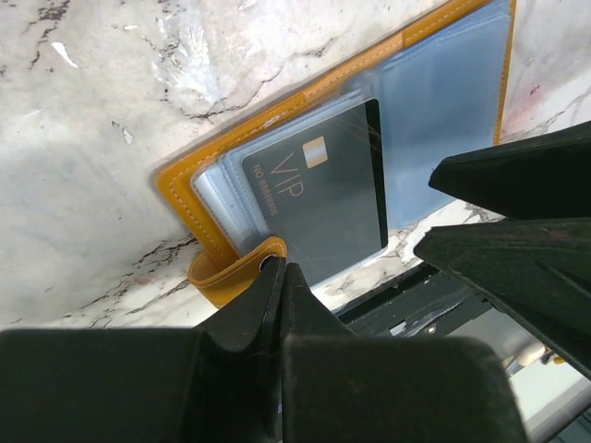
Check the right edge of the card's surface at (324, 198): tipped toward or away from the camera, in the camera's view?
away
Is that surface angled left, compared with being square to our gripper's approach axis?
no
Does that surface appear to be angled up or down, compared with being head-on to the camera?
down
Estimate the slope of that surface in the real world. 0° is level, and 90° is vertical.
3°
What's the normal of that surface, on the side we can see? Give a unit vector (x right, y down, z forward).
[0.42, 0.58, -0.70]
